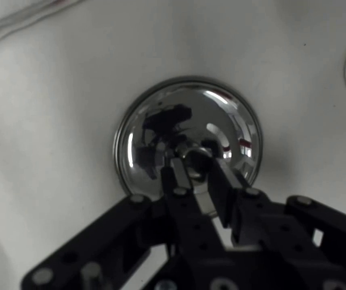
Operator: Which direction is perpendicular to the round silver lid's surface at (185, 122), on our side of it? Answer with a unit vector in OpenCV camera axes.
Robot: (0.14, 0.16, -0.98)
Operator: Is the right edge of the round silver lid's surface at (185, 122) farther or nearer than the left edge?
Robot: farther
